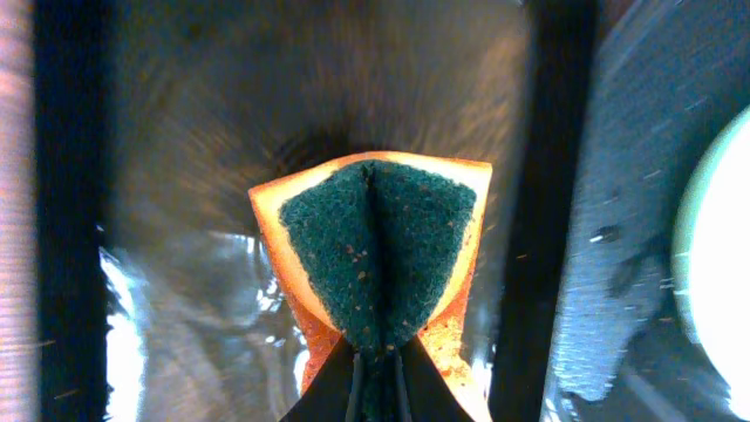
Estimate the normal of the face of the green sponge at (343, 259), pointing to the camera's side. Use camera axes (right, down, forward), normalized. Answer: x=0.00, y=-0.38, z=-0.93
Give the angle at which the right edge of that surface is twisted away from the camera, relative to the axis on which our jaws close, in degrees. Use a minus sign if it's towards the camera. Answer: 0
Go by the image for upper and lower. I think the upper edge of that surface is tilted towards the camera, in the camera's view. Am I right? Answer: no
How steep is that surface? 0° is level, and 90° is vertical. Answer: 31°
